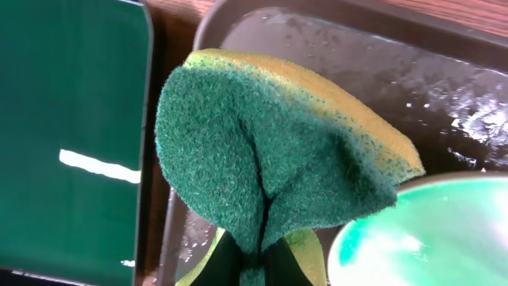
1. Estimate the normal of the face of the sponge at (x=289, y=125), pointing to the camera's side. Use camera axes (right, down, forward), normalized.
[-0.14, 0.14, -0.98]
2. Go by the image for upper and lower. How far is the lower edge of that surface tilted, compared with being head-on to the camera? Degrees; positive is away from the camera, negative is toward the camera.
4
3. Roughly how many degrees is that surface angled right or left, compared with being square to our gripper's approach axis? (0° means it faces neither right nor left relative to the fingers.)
Left by 8 degrees
